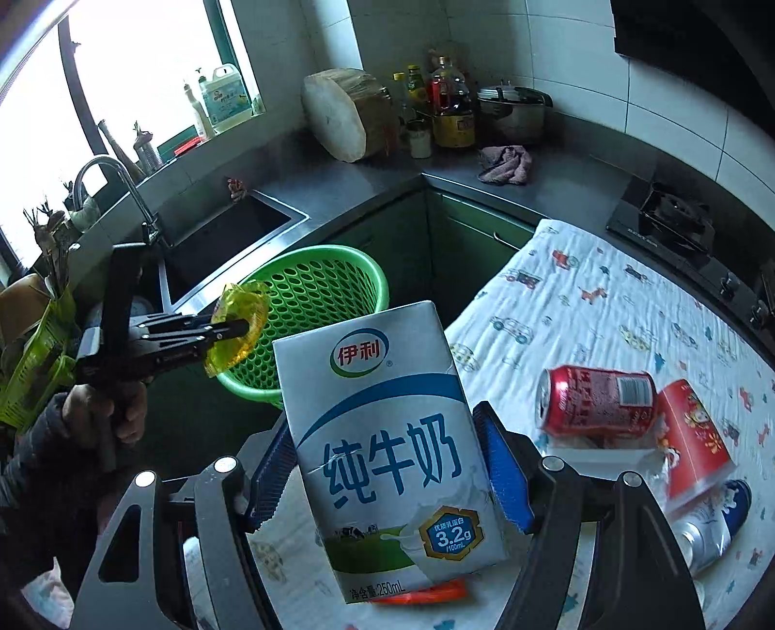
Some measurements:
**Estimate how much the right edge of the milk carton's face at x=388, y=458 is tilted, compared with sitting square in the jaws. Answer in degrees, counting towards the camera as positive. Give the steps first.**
Normal (right, down, forward): (-0.01, -0.40, -0.92)
Line between the fingertips: (1.00, 0.00, 0.01)
Result: 1

